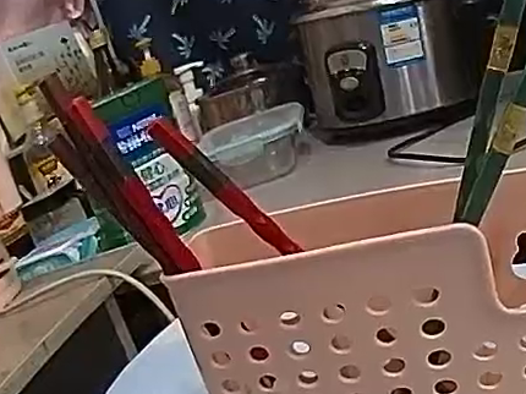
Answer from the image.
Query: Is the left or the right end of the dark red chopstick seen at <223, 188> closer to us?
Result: The left end.
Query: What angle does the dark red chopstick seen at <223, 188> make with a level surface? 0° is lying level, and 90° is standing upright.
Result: 63 degrees.
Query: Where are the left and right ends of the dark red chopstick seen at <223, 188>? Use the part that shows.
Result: <151, 120> and <297, 256>
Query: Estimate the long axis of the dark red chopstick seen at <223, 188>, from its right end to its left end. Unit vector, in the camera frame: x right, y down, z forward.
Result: (-0.69, -0.66, -0.30)
